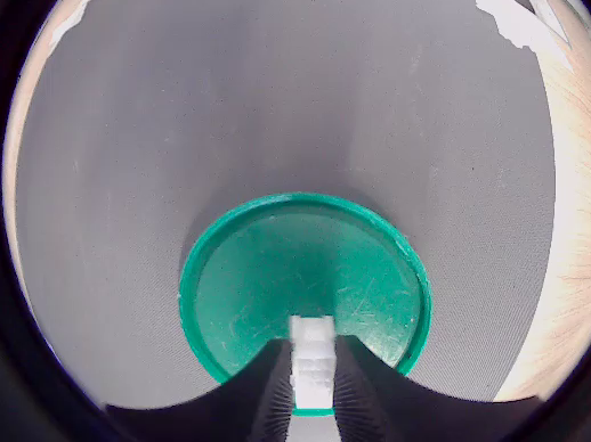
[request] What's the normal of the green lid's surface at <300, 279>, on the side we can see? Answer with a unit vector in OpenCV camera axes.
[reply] [-0.07, -0.03, -1.00]
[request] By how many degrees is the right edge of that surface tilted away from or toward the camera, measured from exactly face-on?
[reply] 3 degrees toward
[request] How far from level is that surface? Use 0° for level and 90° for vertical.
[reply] 1 degree
